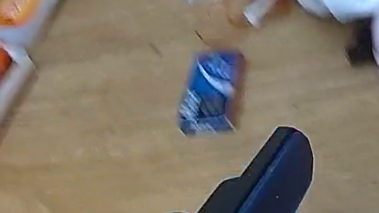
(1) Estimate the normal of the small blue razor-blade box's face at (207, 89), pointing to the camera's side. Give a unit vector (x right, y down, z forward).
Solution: x=-0.36, y=-0.66, z=-0.66
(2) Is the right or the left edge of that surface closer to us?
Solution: the right edge
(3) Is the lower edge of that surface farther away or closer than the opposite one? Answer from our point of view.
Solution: closer
